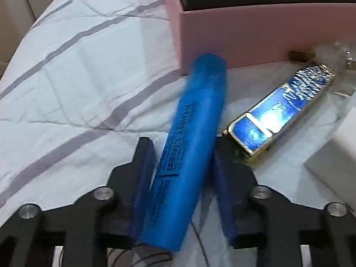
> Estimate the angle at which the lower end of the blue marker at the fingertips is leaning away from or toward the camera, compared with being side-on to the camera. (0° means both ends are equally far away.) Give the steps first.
Ends: lower (157, 247); upper (214, 55)
Axis, upper to lower (right, down, forward): (-0.28, 0.88, -0.38)
Result: 22° toward the camera
